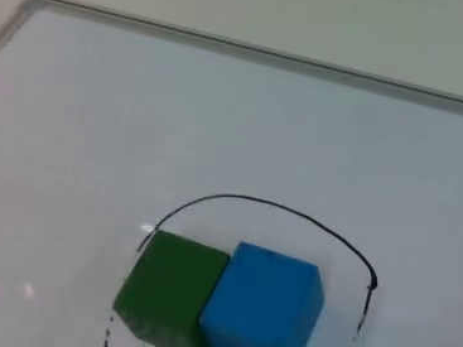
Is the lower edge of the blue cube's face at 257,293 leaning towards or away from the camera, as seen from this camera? Towards.
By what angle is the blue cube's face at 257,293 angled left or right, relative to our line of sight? Left by 8 deg.
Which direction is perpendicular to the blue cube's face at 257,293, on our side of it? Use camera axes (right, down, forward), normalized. (-0.15, -0.55, -0.82)
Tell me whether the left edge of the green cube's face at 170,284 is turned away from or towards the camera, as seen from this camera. Away.
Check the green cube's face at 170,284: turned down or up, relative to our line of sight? Up.
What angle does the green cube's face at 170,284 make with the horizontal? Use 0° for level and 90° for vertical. 2 deg.
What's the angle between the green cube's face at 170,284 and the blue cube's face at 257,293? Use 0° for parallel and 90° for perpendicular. 2 deg.
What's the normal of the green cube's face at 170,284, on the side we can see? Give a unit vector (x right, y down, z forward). (-0.19, -0.55, -0.81)
